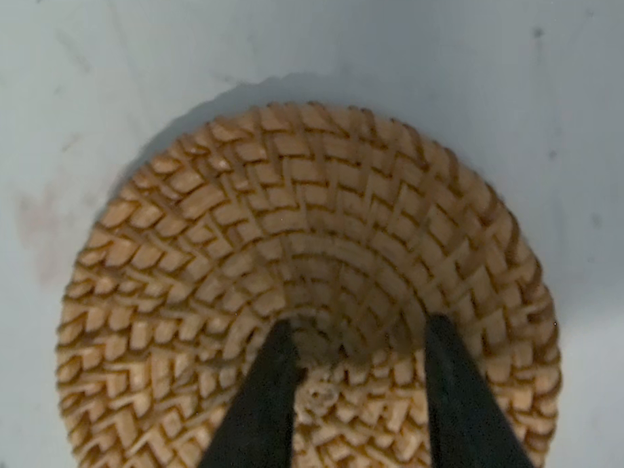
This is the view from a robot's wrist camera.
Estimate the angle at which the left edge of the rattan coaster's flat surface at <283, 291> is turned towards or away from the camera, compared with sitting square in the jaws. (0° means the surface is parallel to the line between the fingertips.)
0 degrees
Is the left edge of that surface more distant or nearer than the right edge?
more distant
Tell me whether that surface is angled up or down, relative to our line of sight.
down
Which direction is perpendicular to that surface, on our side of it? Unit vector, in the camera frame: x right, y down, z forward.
(-0.09, 0.34, -0.94)
